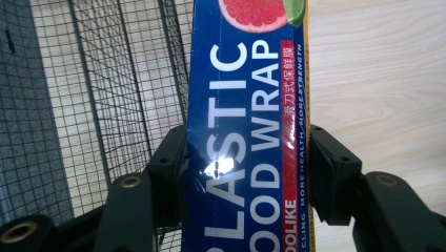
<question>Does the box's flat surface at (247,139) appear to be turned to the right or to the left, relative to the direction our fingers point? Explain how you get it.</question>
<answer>Normal (right, down, forward): [-0.15, -0.14, -0.98]
Fingers: [0.00, -0.30, 0.95]
Result: left</answer>
